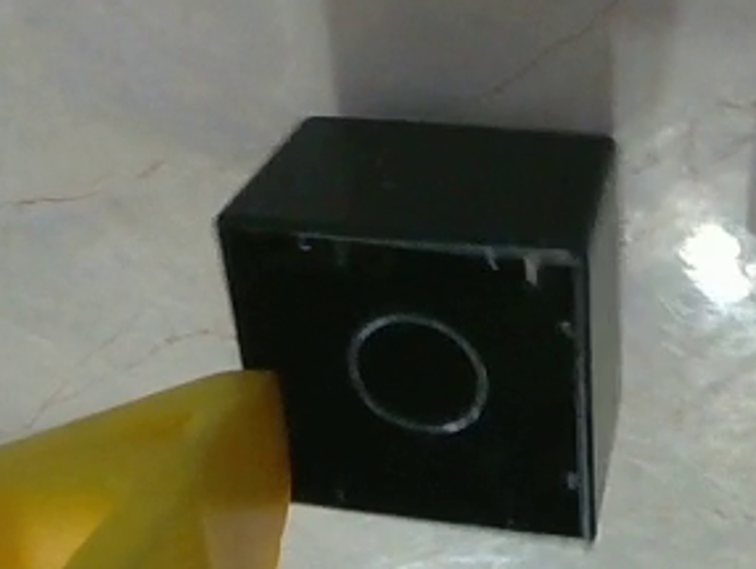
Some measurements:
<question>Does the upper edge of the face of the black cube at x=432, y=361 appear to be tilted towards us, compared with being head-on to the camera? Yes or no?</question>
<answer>Yes</answer>
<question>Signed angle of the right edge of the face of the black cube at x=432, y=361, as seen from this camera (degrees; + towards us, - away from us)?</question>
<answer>19</answer>
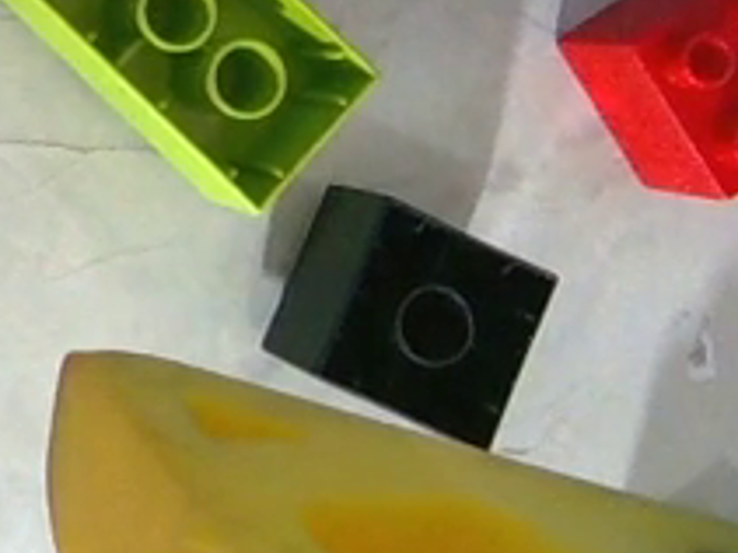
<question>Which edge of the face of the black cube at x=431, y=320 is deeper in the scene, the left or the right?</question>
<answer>The right edge</answer>
